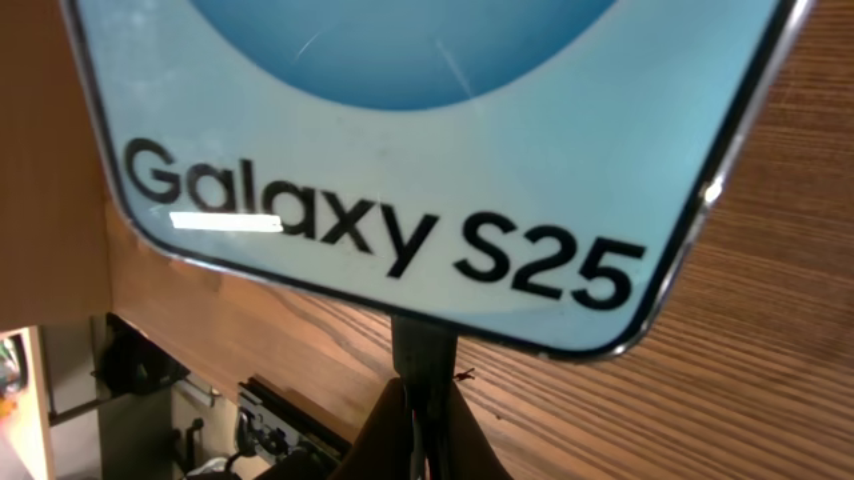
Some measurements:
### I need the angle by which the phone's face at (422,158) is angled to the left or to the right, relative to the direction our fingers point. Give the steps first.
Normal (right, down, forward): [-0.24, 0.39, -0.89]
Fingers: [0.00, -0.42, 0.91]
Result: 14° left

